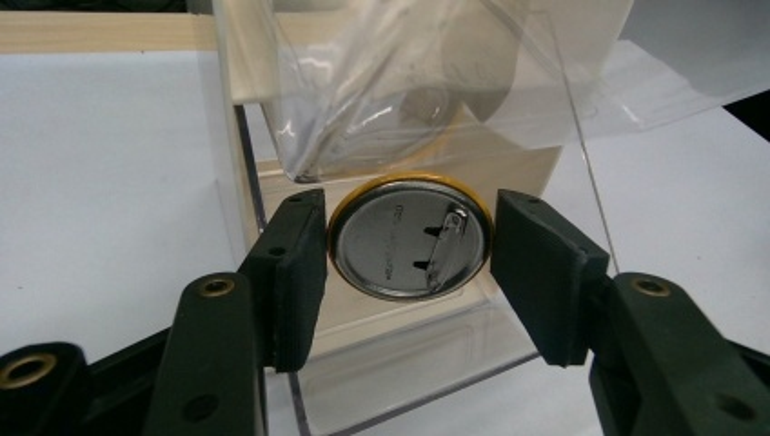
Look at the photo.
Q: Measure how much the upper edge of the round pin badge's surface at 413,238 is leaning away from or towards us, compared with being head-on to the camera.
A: towards by 20°
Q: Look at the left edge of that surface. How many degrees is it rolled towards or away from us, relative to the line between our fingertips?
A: towards by 2°
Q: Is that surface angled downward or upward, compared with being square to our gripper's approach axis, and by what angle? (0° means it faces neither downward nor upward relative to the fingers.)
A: up by 1°
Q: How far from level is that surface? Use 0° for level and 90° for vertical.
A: 55°
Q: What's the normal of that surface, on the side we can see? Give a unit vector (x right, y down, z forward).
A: [0.03, 0.29, -0.96]
